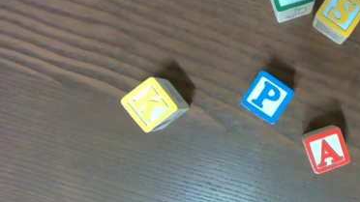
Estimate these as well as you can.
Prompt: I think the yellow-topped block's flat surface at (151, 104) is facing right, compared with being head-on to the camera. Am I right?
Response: no

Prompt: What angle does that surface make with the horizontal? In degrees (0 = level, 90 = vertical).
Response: 1°

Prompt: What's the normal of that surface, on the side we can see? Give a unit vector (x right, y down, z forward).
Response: [-0.31, -0.03, -0.95]

